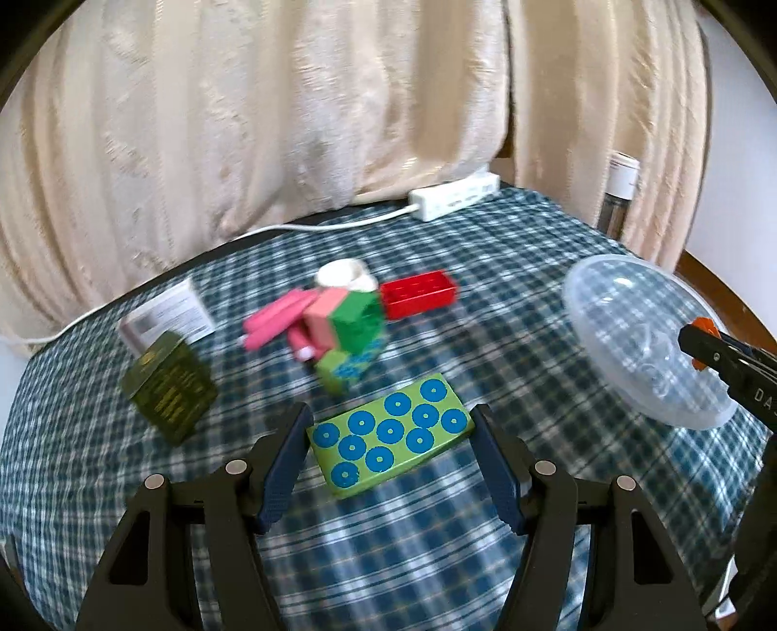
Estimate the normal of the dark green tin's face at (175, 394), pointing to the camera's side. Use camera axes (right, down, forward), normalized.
(0.93, 0.17, -0.33)

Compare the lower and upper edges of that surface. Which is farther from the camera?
the lower edge

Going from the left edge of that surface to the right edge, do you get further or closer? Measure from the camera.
further

